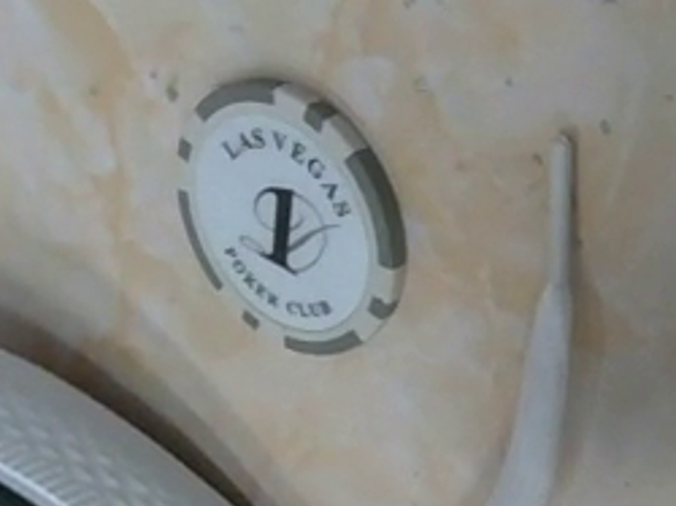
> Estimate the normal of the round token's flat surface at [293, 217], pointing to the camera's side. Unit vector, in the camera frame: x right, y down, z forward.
(-0.62, 0.33, -0.71)
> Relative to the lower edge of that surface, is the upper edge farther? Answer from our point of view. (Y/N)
N
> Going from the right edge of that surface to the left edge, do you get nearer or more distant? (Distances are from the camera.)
More distant.
